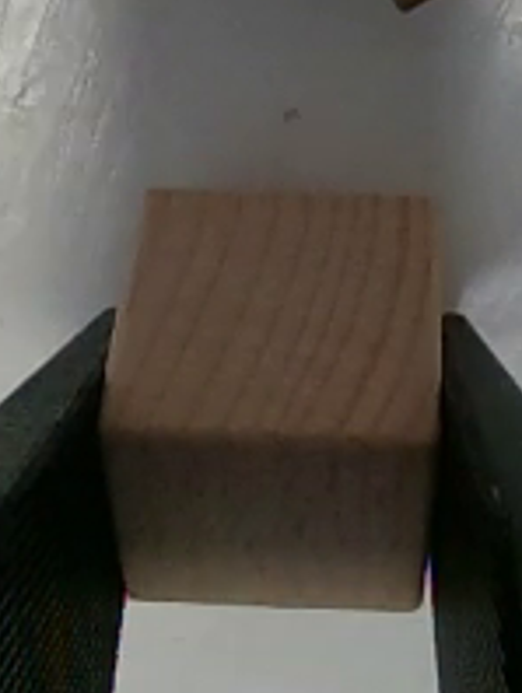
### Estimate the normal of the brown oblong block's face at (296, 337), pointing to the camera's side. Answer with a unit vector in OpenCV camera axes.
(-0.03, -0.66, -0.75)

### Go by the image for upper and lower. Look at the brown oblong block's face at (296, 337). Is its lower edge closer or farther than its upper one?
Closer

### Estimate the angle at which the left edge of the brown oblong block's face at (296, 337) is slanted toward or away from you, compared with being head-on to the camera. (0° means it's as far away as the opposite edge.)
1° away

